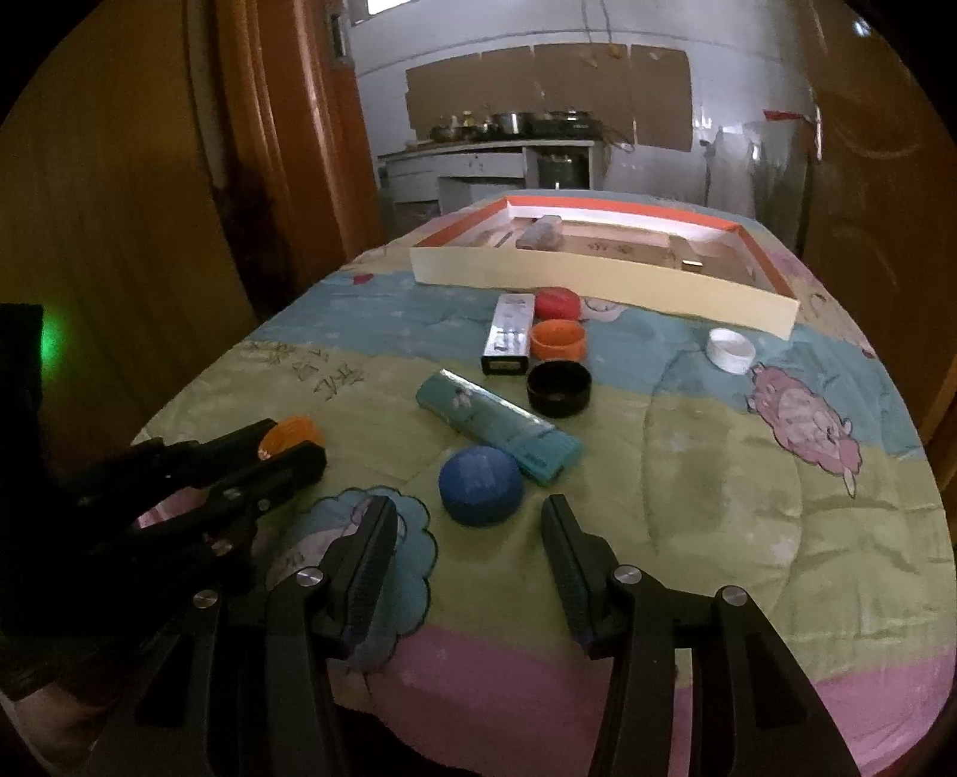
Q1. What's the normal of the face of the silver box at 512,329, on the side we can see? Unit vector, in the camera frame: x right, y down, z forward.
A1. (-0.14, -0.77, -0.62)

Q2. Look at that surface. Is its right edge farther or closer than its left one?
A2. closer

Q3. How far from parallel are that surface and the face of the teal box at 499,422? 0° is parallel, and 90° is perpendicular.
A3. 14°

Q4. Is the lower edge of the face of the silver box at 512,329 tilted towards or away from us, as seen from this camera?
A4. towards

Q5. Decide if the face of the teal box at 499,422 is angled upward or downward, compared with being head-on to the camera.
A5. up

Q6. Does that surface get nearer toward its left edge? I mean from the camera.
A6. no

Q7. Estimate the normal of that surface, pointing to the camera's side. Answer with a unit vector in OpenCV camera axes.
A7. (-0.30, -0.63, -0.72)

